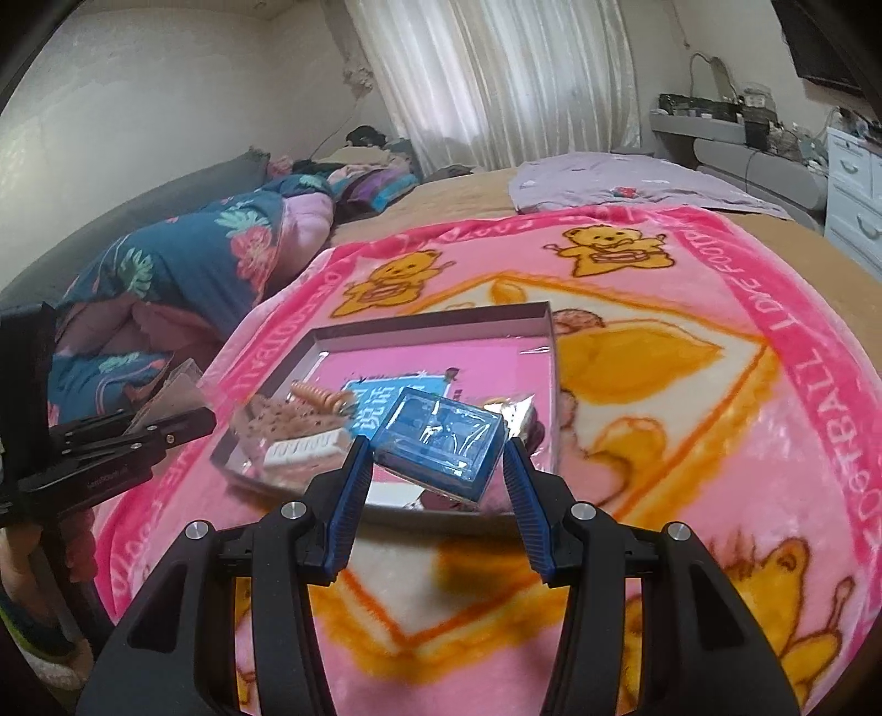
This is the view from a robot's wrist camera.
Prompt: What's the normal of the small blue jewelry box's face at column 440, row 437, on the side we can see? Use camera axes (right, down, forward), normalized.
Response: [-0.14, -0.62, -0.77]

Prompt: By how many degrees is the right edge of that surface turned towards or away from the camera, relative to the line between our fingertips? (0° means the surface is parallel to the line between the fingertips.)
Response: 9° towards

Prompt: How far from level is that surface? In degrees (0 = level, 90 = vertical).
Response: 16°

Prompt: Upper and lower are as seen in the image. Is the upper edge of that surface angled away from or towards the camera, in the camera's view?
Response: away

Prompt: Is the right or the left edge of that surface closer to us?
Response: right

